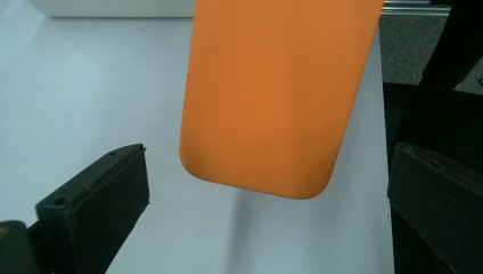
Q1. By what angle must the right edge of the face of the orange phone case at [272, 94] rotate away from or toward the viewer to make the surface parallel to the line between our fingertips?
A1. Turn it away from the viewer by 5°

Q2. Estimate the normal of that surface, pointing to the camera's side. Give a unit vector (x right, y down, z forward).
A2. [-0.09, 0.26, -0.96]

